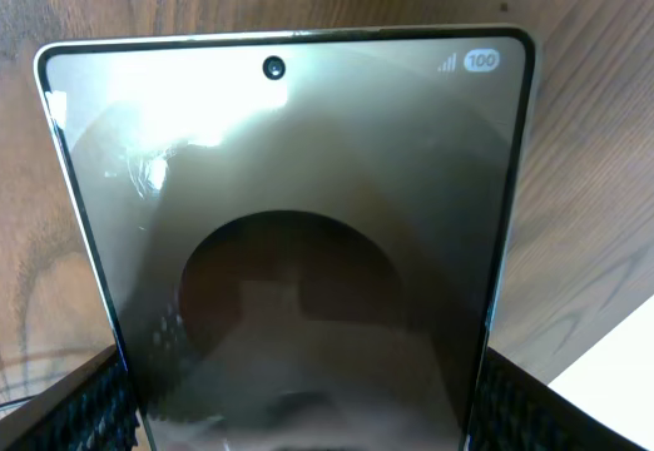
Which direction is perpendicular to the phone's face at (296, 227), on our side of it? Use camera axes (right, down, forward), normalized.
(0.02, 0.41, -0.91)
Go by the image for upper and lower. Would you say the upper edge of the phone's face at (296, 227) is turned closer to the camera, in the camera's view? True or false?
true
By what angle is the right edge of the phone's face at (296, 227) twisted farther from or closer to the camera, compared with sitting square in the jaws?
closer to the camera by 1 degree
